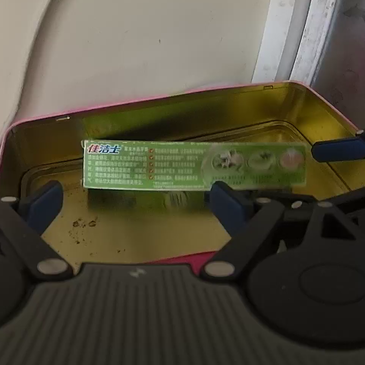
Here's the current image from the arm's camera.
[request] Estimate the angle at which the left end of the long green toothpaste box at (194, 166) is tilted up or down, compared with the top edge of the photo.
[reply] 0 degrees.
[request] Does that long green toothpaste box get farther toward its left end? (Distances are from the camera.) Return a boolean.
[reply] False
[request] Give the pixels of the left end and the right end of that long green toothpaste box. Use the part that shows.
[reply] (81, 163) and (306, 164)
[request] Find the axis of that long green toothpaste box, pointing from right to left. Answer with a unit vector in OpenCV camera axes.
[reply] [-0.99, -0.02, -0.14]
